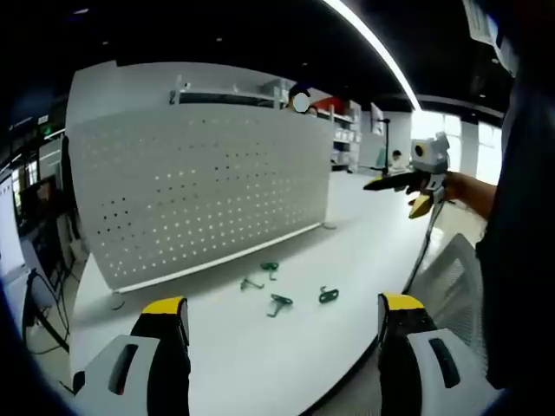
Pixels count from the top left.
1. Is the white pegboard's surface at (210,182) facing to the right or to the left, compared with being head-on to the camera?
right
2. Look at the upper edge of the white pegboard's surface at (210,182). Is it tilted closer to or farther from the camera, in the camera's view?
closer
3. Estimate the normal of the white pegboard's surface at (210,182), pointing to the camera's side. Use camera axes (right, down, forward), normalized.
(0.62, 0.26, -0.74)
